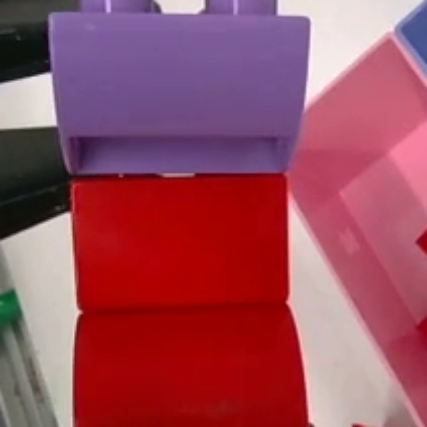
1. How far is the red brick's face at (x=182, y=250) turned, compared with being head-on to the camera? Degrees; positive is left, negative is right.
-3
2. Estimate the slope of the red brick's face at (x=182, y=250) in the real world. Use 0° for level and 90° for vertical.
46 degrees
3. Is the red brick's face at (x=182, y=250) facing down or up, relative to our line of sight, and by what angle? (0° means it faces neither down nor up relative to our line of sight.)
4 degrees down
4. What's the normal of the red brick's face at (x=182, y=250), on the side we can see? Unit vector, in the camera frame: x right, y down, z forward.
[0.08, 0.03, -1.00]
